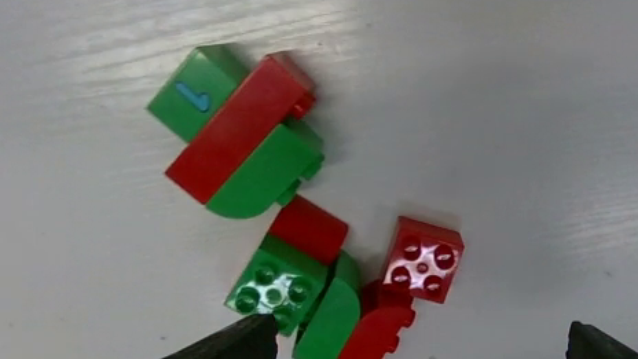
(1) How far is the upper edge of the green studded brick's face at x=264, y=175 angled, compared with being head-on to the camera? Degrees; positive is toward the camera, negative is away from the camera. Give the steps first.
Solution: Normal (right, down, forward): x=-0.07, y=0.28, z=-0.96
Result: 16
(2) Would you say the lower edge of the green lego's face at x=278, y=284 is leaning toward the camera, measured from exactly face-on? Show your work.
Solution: Normal (right, down, forward): x=-0.07, y=0.17, z=-0.98
Result: no
